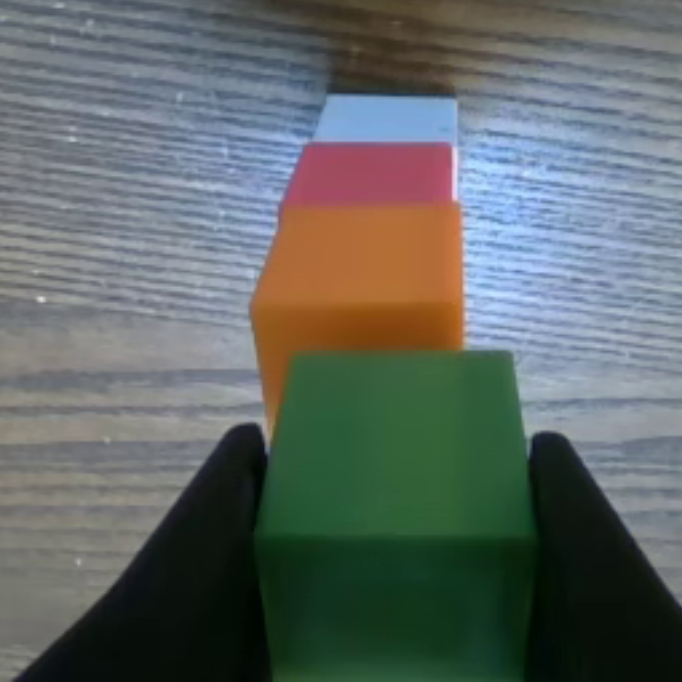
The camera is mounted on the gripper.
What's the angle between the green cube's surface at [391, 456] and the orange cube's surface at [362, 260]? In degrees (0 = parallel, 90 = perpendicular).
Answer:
5°
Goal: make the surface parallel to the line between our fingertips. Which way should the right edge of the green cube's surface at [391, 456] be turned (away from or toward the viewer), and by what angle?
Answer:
turn it away from the viewer by 2°
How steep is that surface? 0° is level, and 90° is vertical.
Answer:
78°
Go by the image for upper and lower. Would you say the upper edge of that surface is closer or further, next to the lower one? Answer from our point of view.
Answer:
further
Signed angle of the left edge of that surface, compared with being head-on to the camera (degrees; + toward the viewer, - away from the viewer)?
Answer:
-2
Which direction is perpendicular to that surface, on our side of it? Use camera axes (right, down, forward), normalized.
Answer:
x=-0.06, y=-0.69, z=-0.72
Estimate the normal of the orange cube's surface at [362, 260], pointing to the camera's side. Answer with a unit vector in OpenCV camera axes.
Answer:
x=-0.03, y=-0.75, z=-0.66
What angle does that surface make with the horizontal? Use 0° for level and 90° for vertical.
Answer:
83°
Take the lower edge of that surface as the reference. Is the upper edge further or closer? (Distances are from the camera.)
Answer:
further
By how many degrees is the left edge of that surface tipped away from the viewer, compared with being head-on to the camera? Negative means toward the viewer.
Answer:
1
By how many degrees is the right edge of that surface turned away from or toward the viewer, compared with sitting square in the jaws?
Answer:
0°
